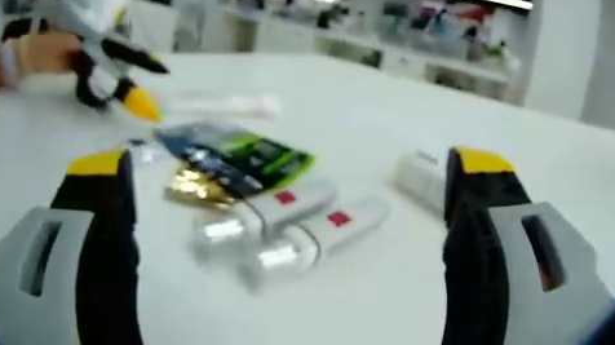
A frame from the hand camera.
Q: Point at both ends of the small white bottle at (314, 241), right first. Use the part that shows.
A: (384, 200) and (239, 273)
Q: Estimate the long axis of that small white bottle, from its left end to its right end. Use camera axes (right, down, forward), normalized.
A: [0.78, -0.30, 0.54]
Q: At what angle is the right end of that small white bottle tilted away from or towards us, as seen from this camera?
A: 30° away from us.
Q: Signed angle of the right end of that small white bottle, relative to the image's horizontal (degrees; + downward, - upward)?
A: -27
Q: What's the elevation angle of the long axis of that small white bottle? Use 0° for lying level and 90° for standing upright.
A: 7°.
